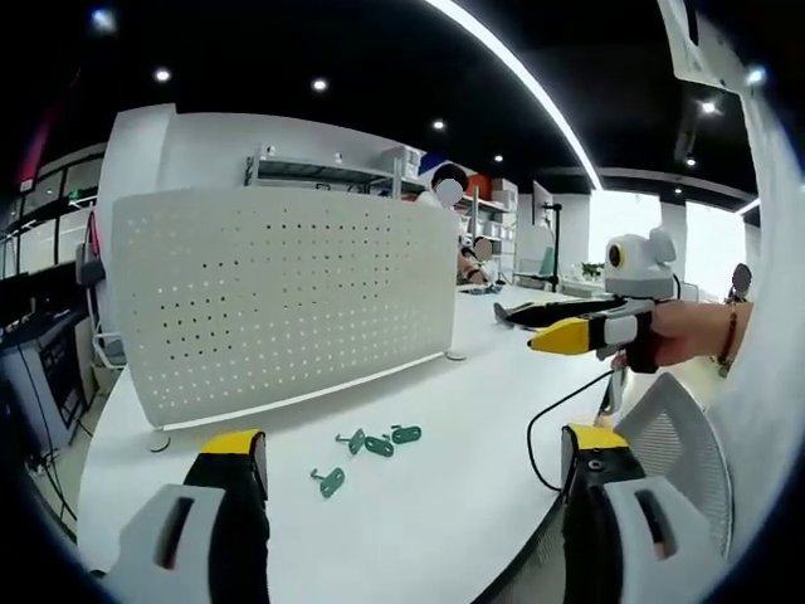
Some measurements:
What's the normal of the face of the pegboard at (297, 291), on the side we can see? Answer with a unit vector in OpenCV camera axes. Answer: x=0.64, y=0.18, z=-0.75
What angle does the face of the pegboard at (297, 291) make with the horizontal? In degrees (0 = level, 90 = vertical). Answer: 90°
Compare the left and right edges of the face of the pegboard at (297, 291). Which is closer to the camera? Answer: the left edge
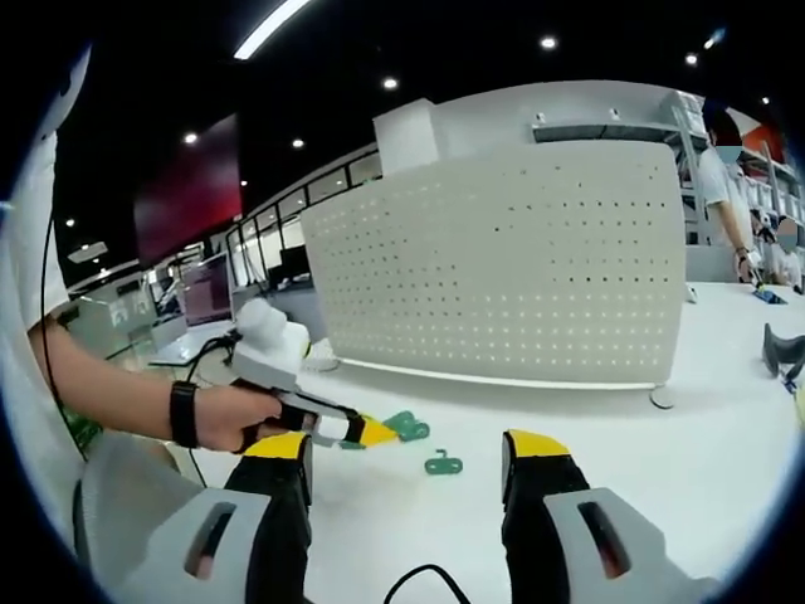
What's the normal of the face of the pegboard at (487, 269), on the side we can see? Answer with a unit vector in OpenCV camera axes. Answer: x=-0.52, y=0.30, z=-0.80
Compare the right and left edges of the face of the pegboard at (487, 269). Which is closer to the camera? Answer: the right edge
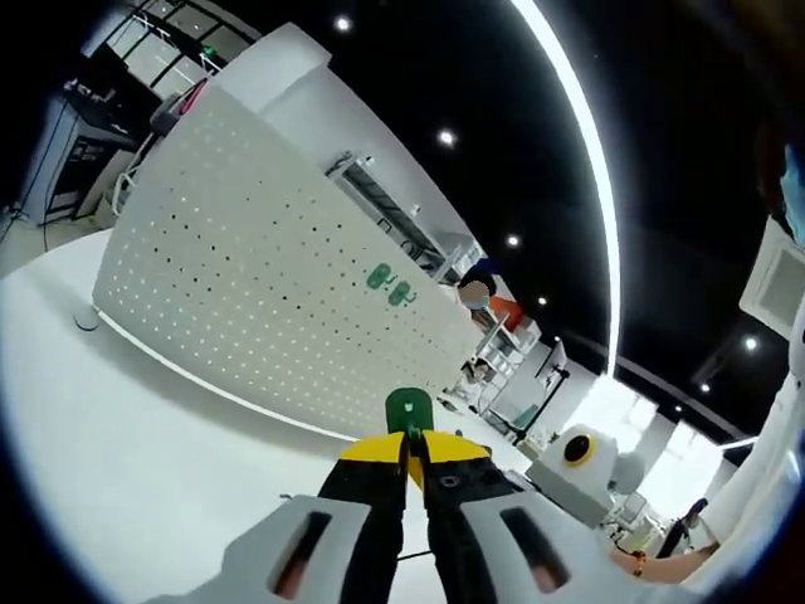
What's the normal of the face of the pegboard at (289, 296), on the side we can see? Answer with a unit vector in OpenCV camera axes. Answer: x=0.47, y=0.35, z=-0.81
